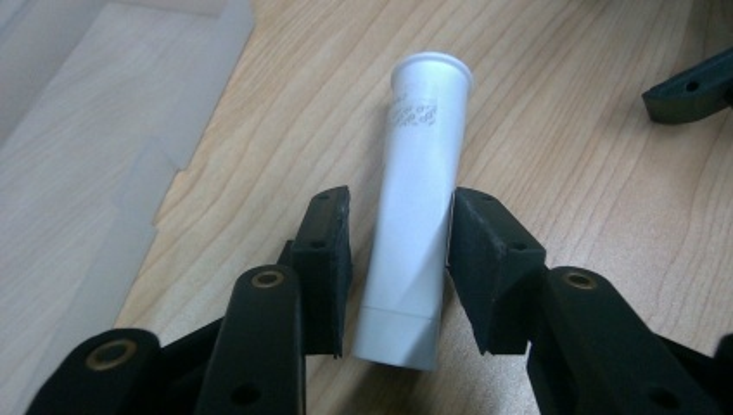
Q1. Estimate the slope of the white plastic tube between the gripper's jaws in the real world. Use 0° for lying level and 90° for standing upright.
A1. 9°

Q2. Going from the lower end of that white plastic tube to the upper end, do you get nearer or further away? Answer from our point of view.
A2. Further away

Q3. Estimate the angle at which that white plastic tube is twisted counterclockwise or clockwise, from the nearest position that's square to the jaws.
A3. 10° clockwise

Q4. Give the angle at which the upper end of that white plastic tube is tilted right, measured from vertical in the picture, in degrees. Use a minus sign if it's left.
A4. 7

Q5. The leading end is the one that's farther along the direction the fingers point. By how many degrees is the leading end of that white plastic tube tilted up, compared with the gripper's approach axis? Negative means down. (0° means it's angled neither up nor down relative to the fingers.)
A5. 58

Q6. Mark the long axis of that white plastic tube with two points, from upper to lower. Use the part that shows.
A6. [434, 52] and [397, 365]

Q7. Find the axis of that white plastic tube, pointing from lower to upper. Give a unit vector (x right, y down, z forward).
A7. [0.15, -0.96, 0.24]

